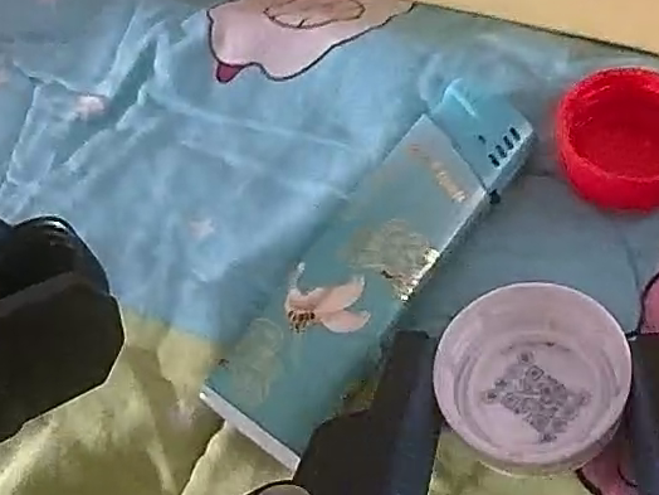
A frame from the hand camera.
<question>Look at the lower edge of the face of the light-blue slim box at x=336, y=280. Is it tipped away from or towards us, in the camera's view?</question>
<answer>towards us</answer>
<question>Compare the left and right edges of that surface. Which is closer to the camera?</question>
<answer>the right edge</answer>
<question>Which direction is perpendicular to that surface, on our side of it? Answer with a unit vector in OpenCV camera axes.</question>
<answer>x=-0.25, y=-0.53, z=-0.81</answer>
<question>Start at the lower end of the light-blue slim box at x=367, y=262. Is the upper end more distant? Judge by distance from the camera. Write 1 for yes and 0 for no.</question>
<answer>1</answer>
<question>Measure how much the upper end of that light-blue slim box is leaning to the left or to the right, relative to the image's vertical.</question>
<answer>36 degrees to the right</answer>
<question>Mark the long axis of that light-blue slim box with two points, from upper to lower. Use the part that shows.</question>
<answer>x=496, y=91 and x=243, y=435</answer>
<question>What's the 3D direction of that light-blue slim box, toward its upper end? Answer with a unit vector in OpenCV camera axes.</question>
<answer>x=0.58, y=-0.75, z=0.31</answer>
